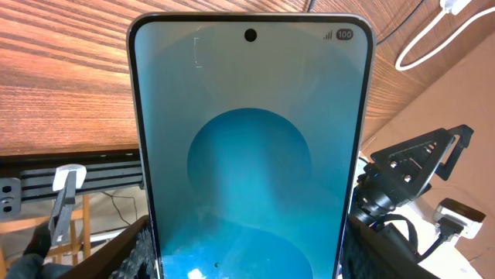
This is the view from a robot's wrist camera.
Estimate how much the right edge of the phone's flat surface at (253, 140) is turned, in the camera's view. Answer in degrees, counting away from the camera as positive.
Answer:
2
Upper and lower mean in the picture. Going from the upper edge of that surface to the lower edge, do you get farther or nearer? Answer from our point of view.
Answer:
farther
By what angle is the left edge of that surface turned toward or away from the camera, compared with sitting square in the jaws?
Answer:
toward the camera by 1°
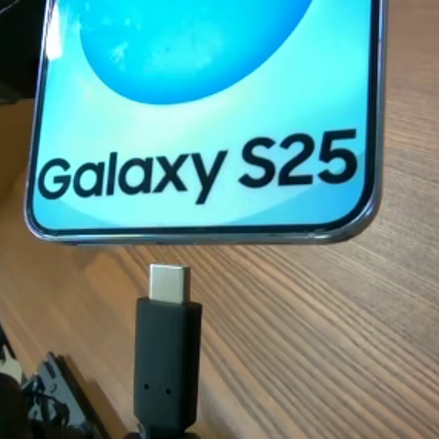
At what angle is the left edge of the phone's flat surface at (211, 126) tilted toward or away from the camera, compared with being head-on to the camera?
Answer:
away from the camera by 22°
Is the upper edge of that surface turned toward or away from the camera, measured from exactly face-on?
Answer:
away from the camera
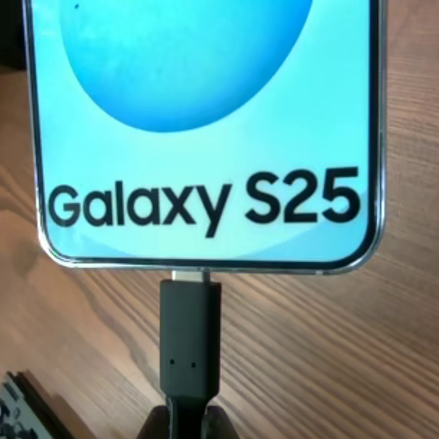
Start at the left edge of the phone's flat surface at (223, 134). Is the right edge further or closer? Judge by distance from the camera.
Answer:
closer
